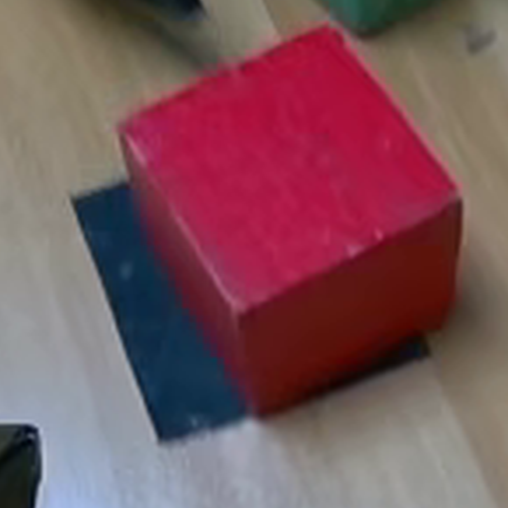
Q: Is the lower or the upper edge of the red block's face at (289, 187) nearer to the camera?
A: The lower edge
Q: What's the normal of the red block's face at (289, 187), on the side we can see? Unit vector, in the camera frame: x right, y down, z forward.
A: x=-0.05, y=-0.50, z=-0.86
